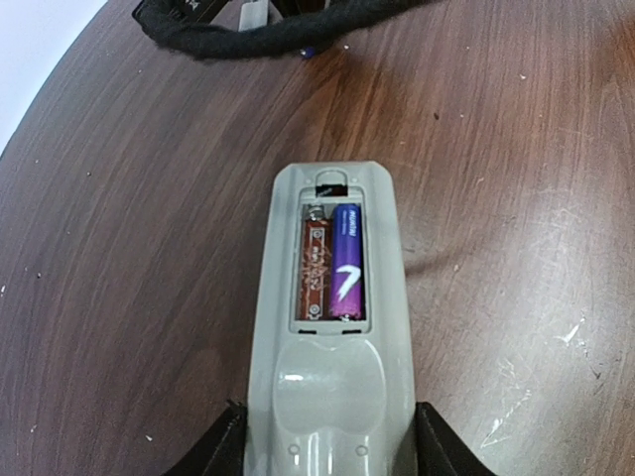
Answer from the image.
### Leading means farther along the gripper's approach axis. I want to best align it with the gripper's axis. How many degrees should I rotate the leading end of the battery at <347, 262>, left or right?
Turn it left by 2 deg

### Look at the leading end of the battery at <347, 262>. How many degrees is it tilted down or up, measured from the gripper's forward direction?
Up by 34 deg

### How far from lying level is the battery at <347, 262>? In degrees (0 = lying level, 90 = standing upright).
17 deg

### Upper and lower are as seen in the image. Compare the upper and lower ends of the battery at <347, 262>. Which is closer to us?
The lower end

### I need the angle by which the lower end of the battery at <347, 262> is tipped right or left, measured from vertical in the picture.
Left by 1 deg

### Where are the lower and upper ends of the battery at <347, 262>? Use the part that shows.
<346, 320> and <348, 204>

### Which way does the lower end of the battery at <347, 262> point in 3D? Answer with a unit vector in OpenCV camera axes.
x=-0.06, y=0.84, z=-0.54

